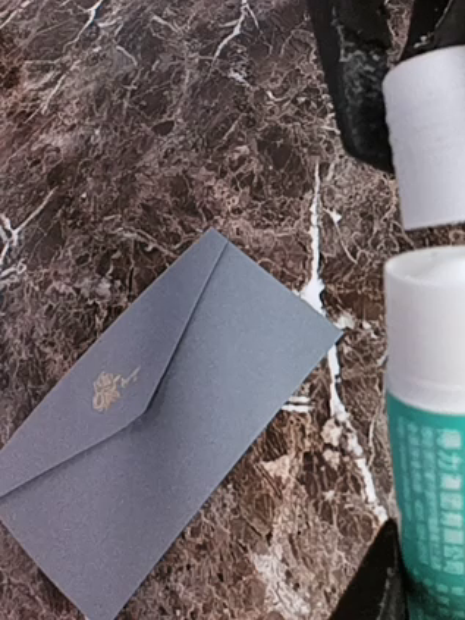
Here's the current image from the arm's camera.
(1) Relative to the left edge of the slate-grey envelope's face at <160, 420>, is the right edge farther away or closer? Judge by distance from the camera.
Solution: Closer.
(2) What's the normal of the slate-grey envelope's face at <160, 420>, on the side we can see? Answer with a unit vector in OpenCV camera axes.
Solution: (-0.12, -0.41, -0.90)
